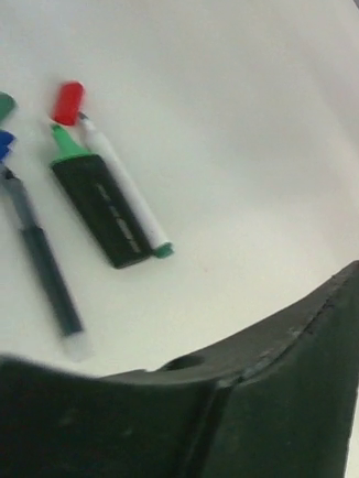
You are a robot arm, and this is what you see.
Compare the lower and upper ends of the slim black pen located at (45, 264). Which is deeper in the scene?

Upper.

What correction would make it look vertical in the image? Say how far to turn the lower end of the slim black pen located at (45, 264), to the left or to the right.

Turn it left by 22°.

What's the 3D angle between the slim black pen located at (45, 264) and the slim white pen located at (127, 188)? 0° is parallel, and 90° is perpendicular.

8°.

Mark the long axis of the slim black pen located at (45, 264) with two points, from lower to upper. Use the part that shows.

(82, 358) and (5, 163)

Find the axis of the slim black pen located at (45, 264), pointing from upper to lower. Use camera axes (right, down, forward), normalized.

(0.34, 0.89, -0.31)

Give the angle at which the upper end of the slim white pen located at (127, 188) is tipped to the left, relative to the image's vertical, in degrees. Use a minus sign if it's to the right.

32

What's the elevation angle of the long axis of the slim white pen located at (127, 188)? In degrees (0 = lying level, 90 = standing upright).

1°.

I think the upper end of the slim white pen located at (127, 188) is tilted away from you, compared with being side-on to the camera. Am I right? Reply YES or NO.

YES

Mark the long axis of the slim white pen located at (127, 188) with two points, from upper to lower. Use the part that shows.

(81, 113) and (169, 255)

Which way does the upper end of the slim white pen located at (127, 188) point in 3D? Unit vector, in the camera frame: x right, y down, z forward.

(-0.46, -0.85, 0.25)

